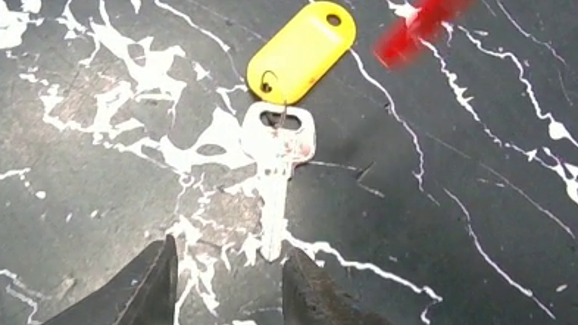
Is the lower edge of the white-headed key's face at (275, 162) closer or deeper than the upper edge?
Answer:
Closer
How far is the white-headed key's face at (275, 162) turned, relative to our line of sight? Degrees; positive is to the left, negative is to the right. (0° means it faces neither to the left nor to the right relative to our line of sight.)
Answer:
-10
